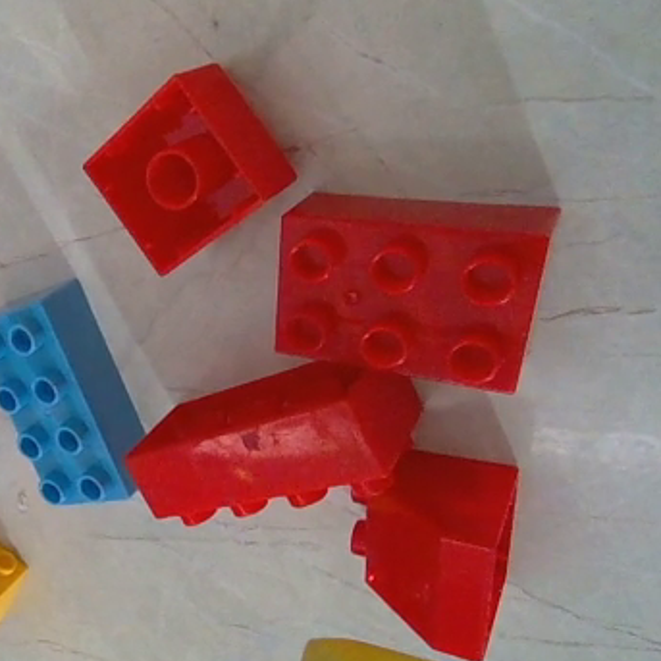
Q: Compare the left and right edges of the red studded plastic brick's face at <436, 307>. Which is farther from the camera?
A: the left edge
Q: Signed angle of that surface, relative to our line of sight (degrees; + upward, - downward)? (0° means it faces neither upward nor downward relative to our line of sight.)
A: -17
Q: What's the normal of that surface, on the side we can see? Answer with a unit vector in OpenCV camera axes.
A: [-0.30, 0.31, -0.90]
